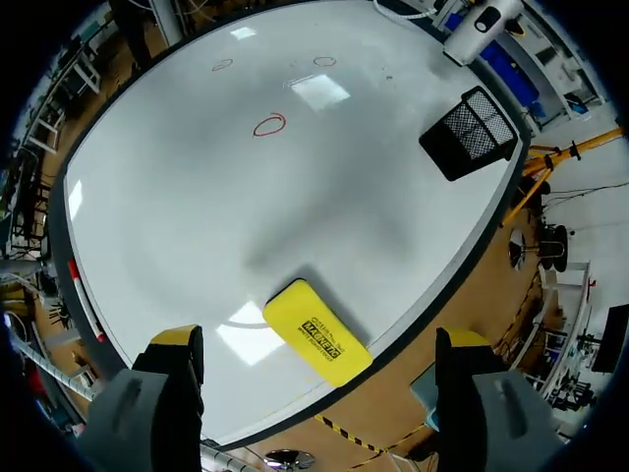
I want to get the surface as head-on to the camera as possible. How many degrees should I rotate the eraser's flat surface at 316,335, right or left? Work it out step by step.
Normal (right, down, forward): x=0.09, y=-0.09, z=-0.99
Result: turn it left by 6°
